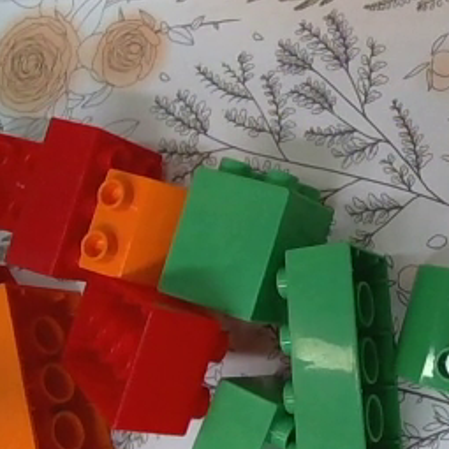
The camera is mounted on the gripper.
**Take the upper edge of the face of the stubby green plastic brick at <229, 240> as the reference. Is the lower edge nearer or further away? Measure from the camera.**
nearer

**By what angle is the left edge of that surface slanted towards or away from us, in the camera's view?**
31° away

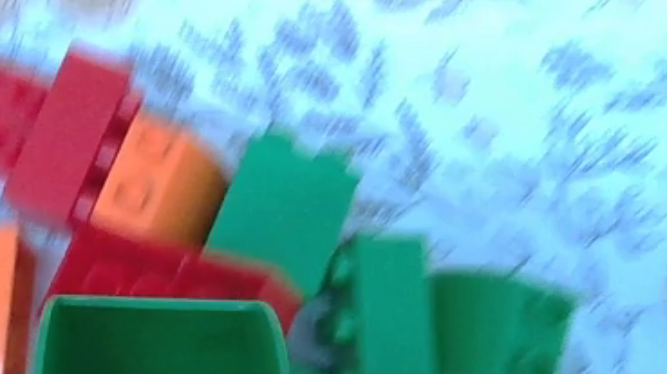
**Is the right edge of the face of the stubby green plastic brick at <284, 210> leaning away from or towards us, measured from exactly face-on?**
away

